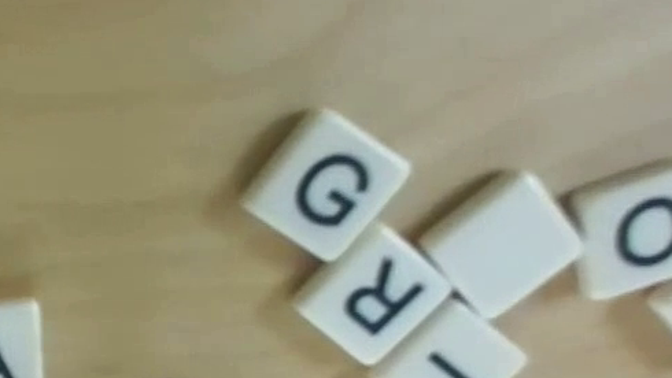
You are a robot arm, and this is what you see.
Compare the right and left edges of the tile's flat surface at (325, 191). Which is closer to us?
left
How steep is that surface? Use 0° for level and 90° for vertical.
2°
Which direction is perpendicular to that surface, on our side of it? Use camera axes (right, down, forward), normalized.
(0.40, 0.26, -0.88)
